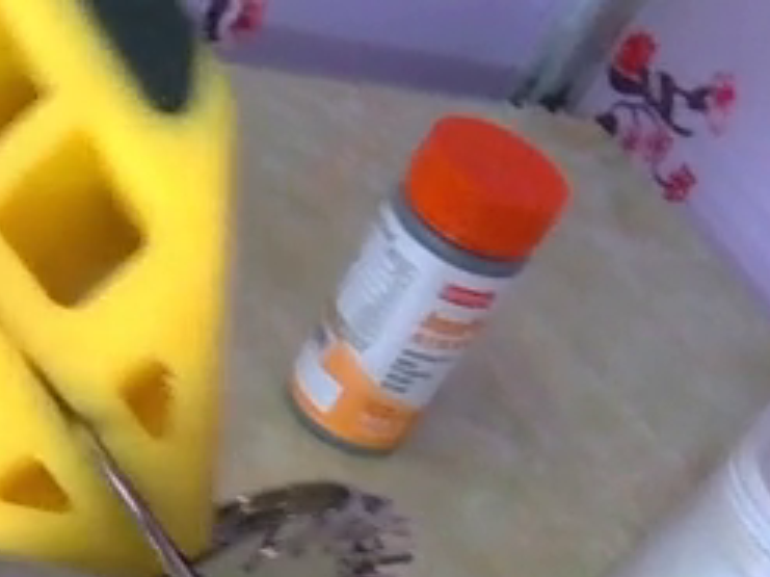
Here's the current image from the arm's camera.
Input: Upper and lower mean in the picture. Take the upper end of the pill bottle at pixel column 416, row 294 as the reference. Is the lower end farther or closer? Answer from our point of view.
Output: Farther.
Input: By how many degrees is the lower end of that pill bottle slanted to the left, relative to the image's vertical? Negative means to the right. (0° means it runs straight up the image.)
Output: 34
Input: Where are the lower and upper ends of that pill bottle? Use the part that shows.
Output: column 323, row 435 and column 521, row 136
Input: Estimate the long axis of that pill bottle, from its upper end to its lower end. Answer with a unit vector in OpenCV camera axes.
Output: x=-0.48, y=0.77, z=0.42
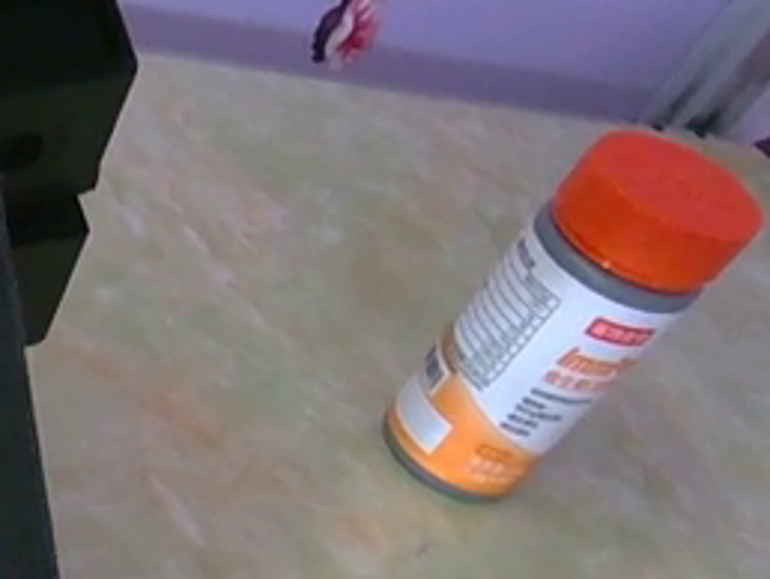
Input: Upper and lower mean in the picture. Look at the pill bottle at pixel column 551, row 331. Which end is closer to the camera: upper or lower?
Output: Upper.
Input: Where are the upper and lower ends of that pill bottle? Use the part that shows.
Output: column 704, row 153 and column 424, row 481
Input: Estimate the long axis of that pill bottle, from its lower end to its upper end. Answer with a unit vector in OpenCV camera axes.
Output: x=0.48, y=-0.77, z=-0.42
